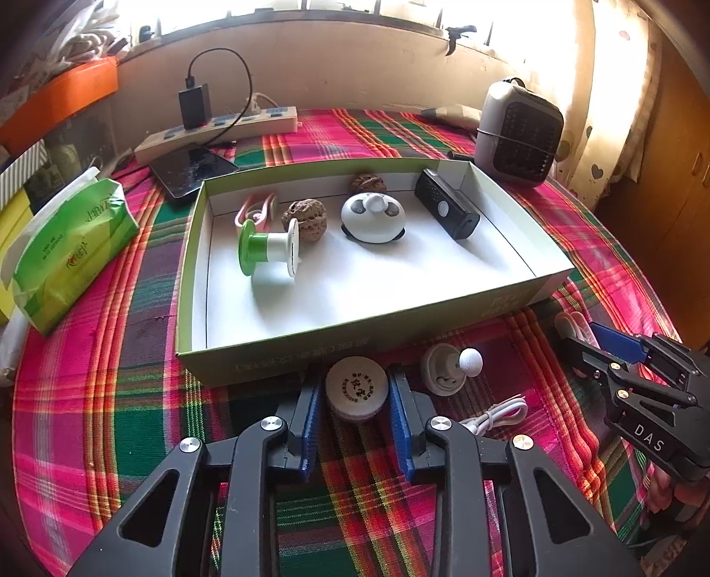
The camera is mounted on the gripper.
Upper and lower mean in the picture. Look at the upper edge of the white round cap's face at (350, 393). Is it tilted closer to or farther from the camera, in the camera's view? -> Farther from the camera
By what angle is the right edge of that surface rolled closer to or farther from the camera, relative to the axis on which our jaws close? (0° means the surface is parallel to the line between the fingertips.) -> Farther from the camera by 2 degrees
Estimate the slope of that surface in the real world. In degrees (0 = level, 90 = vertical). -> 7 degrees
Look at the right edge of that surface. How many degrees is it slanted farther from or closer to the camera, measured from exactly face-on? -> Farther from the camera by 2 degrees
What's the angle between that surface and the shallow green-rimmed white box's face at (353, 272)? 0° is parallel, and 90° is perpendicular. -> 6 degrees
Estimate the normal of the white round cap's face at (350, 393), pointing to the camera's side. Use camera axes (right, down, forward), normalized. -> (0.05, -0.54, -0.84)
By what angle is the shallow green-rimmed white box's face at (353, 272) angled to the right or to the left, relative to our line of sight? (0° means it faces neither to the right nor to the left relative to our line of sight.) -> To the right by 7 degrees
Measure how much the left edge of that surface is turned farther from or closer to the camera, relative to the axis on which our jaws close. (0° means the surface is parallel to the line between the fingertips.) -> Closer to the camera by 5 degrees
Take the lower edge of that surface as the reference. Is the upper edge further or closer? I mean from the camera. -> Further
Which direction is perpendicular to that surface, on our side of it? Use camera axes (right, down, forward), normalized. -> (0.10, -0.62, -0.78)
